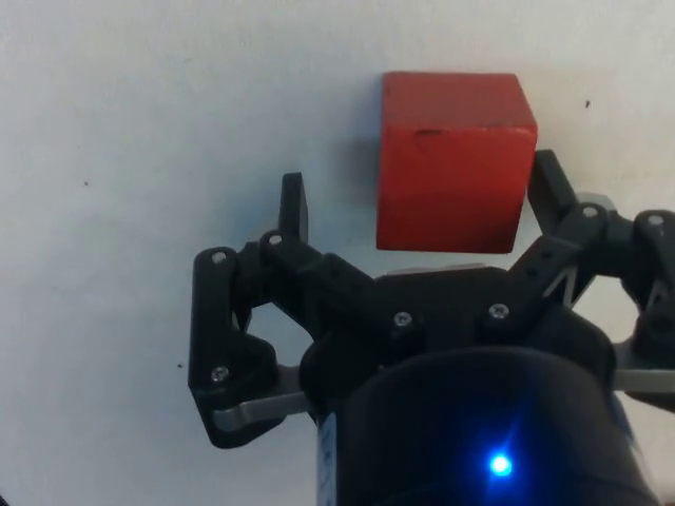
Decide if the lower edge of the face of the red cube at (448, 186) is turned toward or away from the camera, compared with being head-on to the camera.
away
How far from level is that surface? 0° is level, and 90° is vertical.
1°
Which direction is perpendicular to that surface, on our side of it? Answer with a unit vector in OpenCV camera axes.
x=-0.07, y=0.59, z=-0.81
